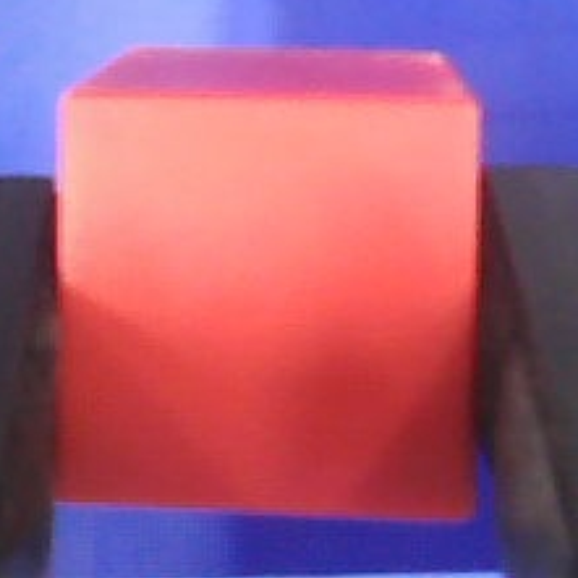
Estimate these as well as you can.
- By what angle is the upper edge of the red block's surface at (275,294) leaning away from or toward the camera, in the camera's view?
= 21° toward
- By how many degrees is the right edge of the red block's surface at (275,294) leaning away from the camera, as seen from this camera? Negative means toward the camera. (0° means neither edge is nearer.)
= -1
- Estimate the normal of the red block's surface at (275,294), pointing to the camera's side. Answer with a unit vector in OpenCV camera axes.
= [0.00, 0.36, -0.93]
